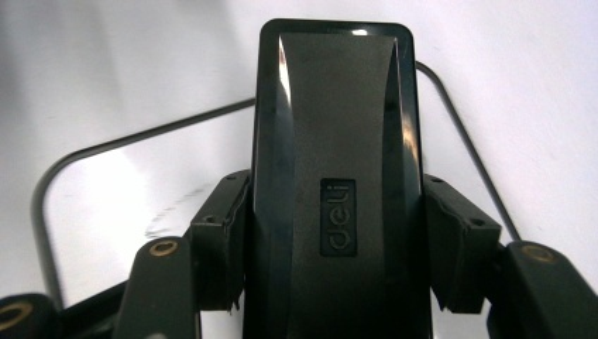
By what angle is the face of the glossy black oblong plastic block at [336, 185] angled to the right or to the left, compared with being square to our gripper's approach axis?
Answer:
1 degree left
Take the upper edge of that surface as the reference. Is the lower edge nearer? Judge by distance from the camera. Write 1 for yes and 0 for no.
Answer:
1
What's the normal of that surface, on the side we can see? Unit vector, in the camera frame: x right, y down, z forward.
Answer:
(-0.01, -0.21, -0.98)
